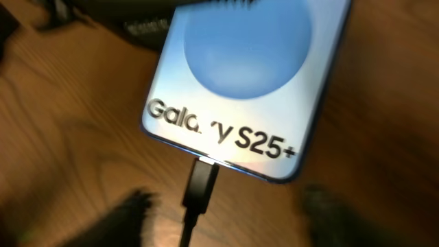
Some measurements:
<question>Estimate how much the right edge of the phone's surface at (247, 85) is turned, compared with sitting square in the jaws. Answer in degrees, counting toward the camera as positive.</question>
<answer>13</answer>
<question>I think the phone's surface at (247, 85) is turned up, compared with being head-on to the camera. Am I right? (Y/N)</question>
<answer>Y</answer>
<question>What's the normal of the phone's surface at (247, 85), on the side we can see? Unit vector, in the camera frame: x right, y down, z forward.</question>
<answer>x=-0.22, y=-0.09, z=-0.97</answer>
